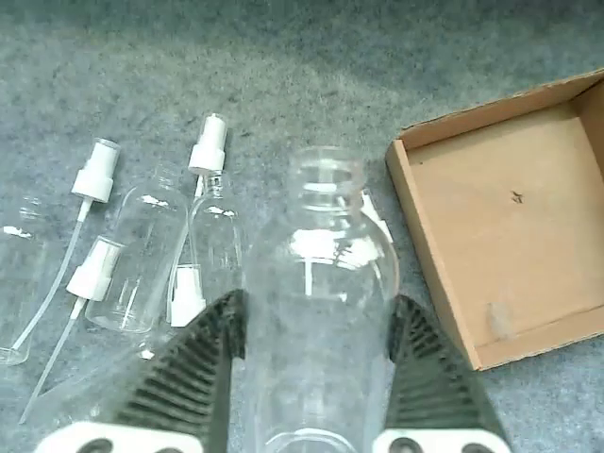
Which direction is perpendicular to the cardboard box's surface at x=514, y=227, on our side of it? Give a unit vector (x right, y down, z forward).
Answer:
(-0.02, -0.08, -1.00)
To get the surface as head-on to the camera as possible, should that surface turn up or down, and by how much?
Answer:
Turn it down by 5 degrees
